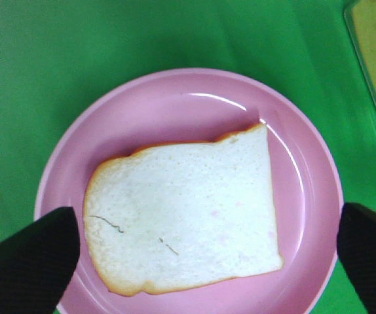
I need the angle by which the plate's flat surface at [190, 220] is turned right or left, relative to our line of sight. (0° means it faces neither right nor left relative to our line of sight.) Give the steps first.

Normal (right, down, forward): (0.09, 0.11, -0.99)
Result: right by 6 degrees

